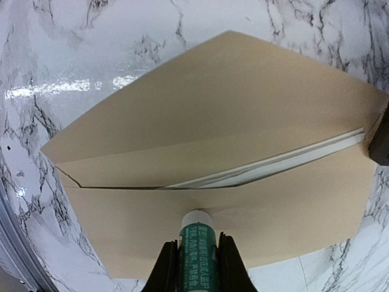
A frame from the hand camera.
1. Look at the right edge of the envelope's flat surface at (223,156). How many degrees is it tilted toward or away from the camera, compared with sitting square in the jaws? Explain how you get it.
Normal (right, down, forward): x=0.00, y=0.35, z=-0.94
Line between the fingertips: x=1.00, y=-0.01, z=0.02
Result: Toward the camera by 1°.
